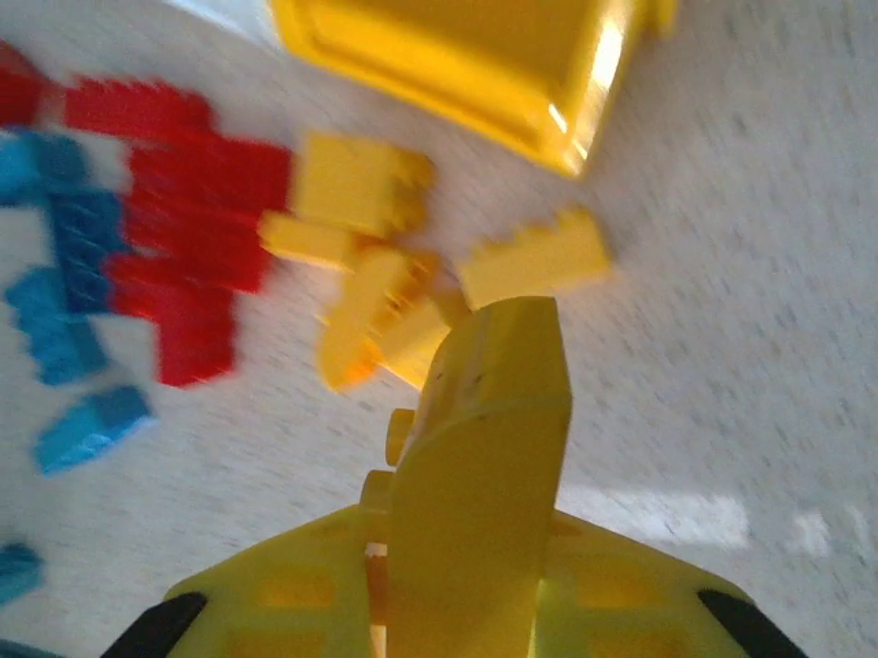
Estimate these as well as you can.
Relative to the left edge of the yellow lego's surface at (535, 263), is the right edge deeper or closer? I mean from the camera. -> closer
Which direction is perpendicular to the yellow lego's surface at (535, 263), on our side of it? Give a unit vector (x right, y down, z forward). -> (-0.38, 0.10, -0.92)
